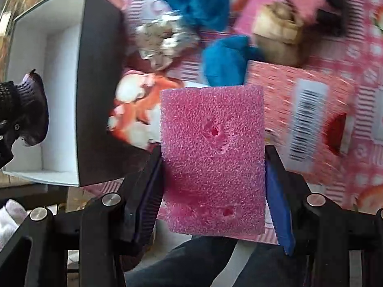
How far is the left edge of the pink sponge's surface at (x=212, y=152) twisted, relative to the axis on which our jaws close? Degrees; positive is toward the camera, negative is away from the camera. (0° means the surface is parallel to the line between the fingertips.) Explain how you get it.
Normal (right, down, forward): (-0.13, 0.06, -0.99)
Line between the fingertips: (1.00, 0.01, -0.09)
Result: -3
